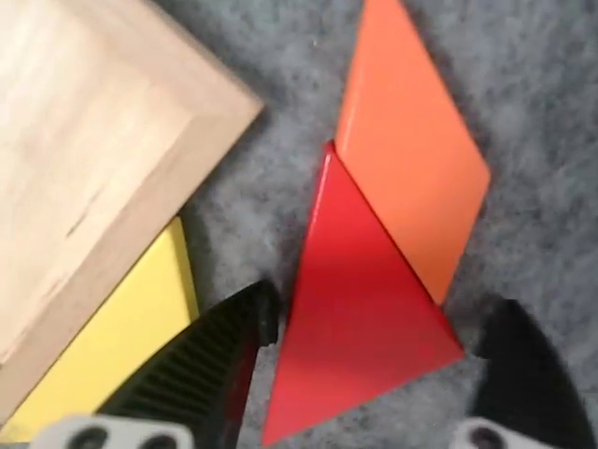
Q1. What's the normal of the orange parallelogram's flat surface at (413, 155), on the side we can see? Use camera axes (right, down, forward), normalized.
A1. x=0.01, y=0.39, z=-0.92

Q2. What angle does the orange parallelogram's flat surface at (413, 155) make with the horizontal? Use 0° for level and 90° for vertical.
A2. 2°

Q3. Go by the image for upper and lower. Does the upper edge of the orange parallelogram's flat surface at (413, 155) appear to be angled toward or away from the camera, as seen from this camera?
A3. Toward the camera

